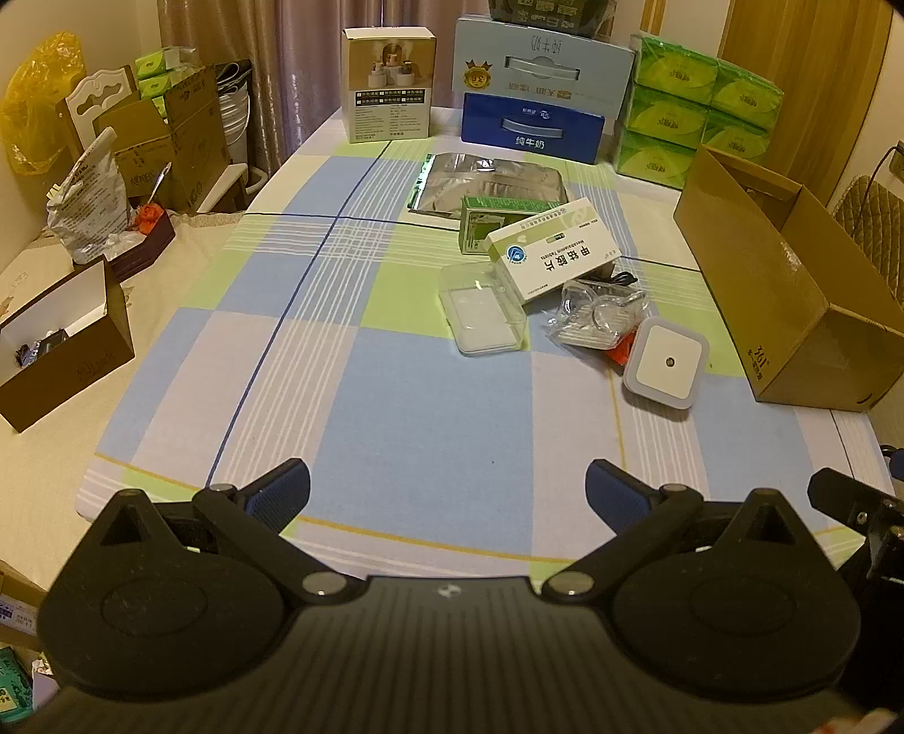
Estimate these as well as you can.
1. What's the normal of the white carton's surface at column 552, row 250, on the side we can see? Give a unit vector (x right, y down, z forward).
[0.13, -0.13, -0.98]
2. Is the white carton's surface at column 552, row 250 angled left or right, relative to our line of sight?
right
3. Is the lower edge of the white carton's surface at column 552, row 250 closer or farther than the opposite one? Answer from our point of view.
closer
